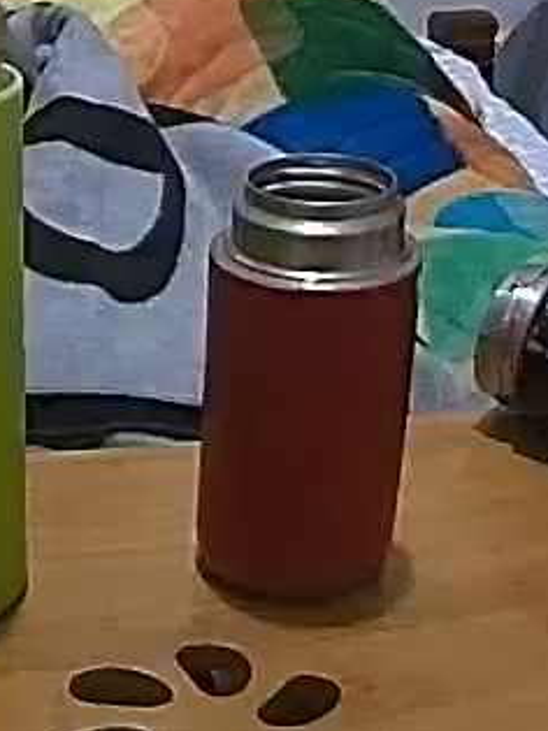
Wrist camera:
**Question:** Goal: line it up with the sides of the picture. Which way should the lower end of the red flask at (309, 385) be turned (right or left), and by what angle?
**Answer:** Turn it right by 4°

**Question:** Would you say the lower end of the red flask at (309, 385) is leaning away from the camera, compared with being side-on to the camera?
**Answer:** Yes

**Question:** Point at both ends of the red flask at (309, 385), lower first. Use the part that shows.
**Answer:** (289, 614) and (322, 155)

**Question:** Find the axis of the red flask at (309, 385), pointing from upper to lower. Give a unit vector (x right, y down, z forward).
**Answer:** [-0.04, 0.91, 0.42]

